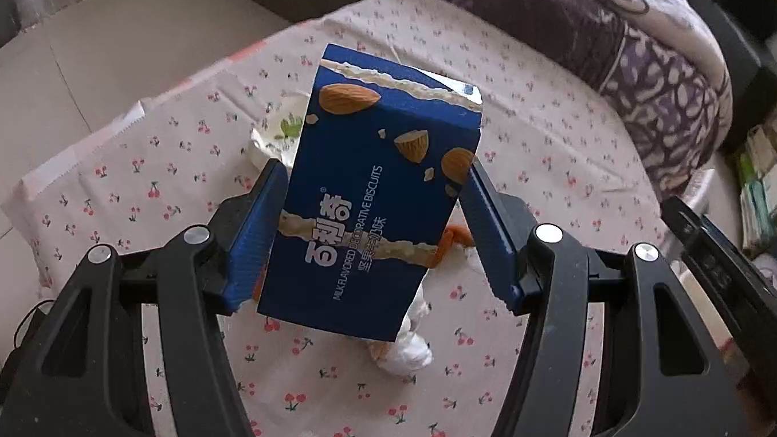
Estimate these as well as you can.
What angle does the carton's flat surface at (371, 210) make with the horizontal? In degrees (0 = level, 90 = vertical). 50°
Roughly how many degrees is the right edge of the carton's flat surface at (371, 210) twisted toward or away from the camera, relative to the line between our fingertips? away by 1°
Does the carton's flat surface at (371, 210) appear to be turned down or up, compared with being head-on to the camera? down
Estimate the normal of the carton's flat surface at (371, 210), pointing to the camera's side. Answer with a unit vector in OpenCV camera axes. (0.07, 0.42, -0.91)
